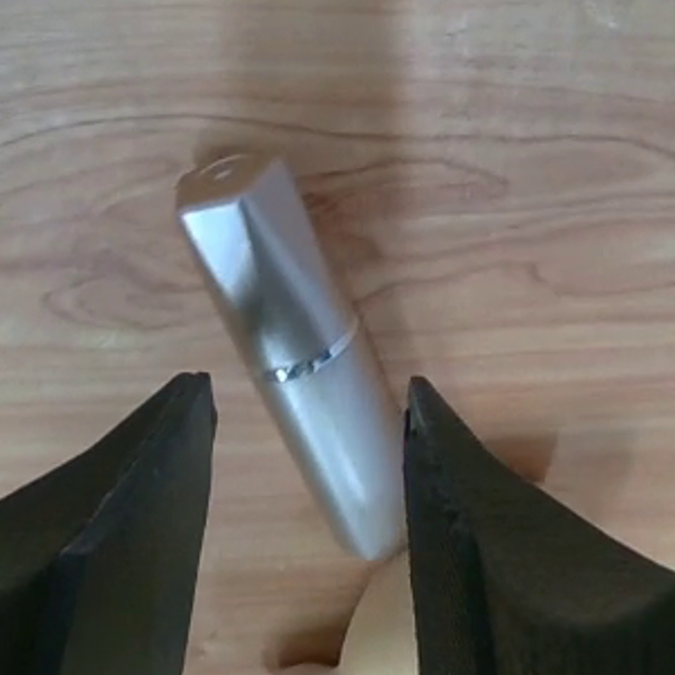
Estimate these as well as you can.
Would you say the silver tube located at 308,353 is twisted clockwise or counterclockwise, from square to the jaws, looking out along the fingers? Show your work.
Ends: upper 223,157; lower 396,553
Axis, lower to upper (right, down, forward): x=-0.31, y=-0.75, z=-0.59
Fingers: x=0.00, y=-0.81, z=0.59
Result: counterclockwise
